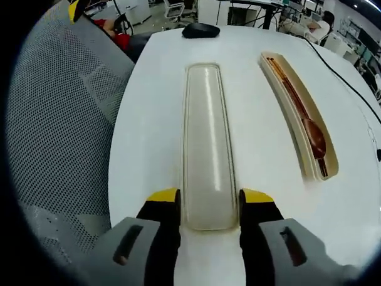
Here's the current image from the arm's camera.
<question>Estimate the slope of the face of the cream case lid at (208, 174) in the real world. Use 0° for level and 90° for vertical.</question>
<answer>3 degrees</answer>
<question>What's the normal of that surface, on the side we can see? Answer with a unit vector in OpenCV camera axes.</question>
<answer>(-0.16, -0.34, -0.93)</answer>
